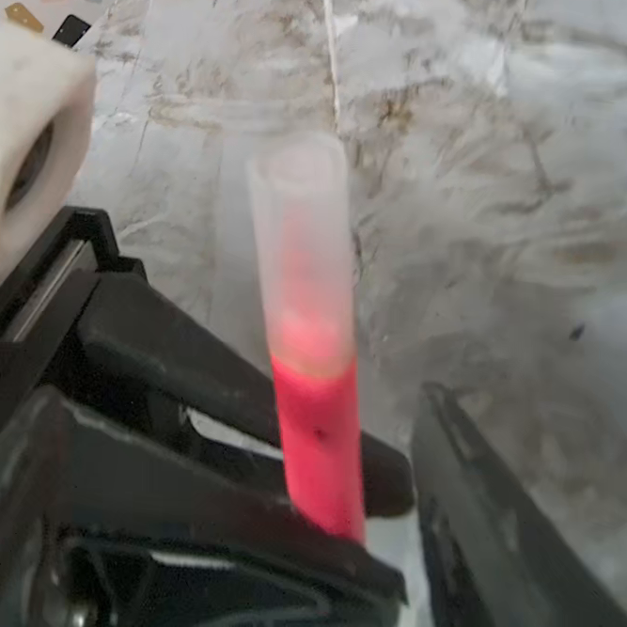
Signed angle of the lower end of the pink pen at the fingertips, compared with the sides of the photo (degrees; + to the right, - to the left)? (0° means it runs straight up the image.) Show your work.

Ends: lower column 324, row 542; upper column 302, row 134
Result: 3

